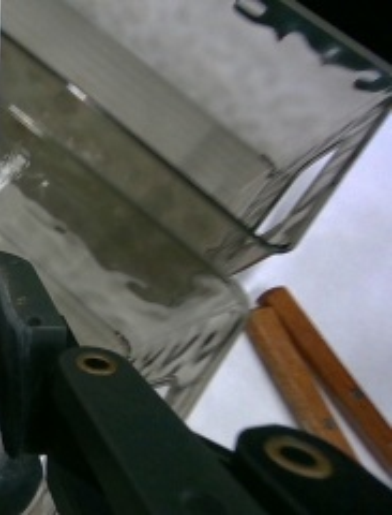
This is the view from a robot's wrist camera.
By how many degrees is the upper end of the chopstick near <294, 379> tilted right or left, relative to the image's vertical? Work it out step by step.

Ends: upper <253, 310>; lower <342, 460>
Result: Left by 31°

